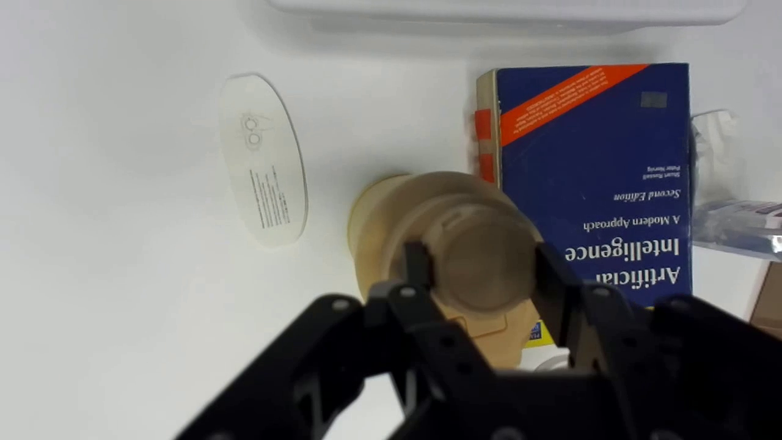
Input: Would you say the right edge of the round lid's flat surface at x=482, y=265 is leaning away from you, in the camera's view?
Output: yes
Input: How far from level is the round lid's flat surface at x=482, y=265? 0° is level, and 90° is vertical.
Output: 6 degrees
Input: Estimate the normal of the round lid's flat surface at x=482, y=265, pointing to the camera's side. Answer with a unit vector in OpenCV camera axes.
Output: (0.18, 0.02, -0.98)
